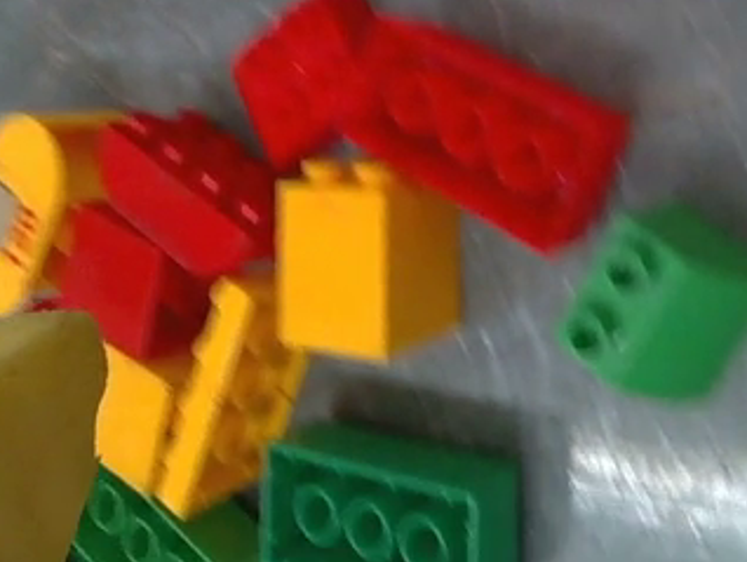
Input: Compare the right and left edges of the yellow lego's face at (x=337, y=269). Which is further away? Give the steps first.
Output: Normal (right, down, forward): (-0.61, 0.18, -0.77)
Result: The left edge.
